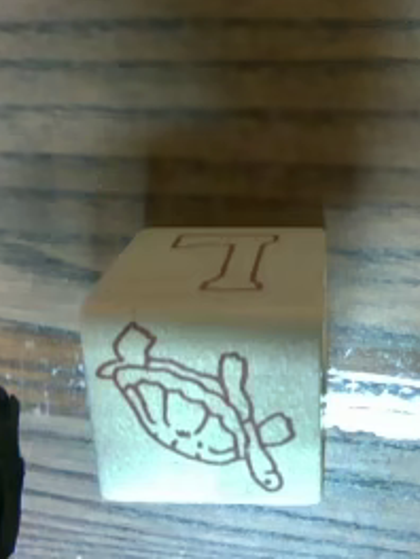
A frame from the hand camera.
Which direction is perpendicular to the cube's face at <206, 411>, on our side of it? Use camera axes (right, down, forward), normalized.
(-0.19, 0.37, -0.91)
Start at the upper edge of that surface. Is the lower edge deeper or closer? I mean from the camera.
Deeper.
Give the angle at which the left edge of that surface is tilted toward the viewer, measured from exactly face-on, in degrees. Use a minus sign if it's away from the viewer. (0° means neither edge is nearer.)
-12
